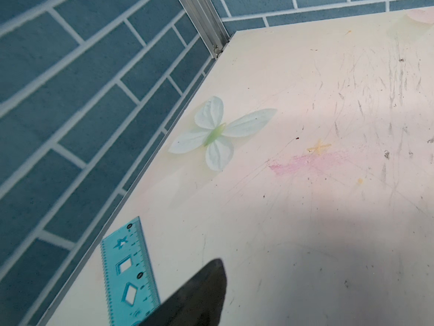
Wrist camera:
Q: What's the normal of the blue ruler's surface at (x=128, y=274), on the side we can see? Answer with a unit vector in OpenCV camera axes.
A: (-0.48, -0.59, -0.64)
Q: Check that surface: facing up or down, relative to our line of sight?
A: up
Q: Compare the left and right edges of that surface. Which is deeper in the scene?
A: left
